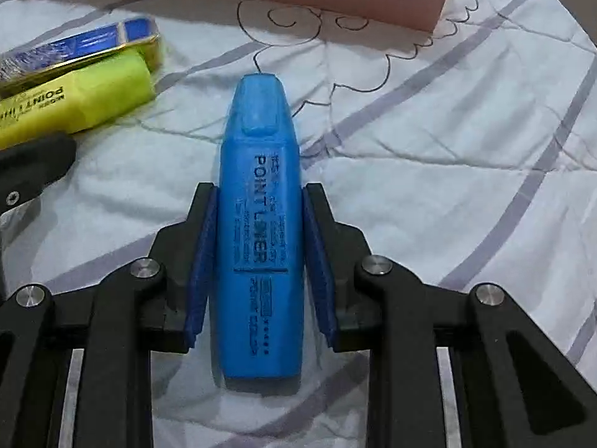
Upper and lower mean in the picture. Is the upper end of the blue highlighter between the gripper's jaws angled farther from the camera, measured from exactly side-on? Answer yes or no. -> yes
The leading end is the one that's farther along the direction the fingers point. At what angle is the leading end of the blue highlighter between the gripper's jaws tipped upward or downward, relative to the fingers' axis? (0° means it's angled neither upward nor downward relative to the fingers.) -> up by 40 deg
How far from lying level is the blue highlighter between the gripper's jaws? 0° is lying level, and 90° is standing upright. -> 6 deg
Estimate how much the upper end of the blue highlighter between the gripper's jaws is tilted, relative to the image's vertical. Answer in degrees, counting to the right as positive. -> 2
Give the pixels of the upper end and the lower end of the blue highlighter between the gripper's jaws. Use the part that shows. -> (x=263, y=74) and (x=252, y=394)
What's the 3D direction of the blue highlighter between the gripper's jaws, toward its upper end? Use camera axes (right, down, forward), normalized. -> [-0.01, -0.96, 0.29]
